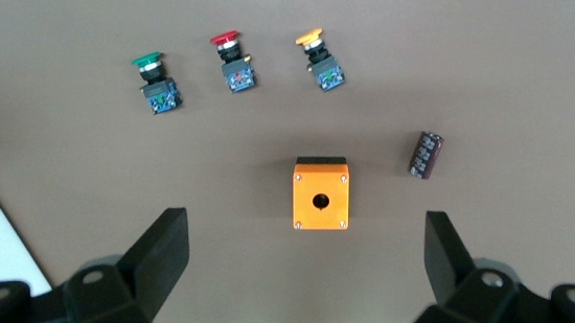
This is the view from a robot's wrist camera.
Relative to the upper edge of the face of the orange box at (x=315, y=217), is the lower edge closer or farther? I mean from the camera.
Farther.
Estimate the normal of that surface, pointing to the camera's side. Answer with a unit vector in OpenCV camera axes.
x=-0.10, y=0.33, z=-0.94
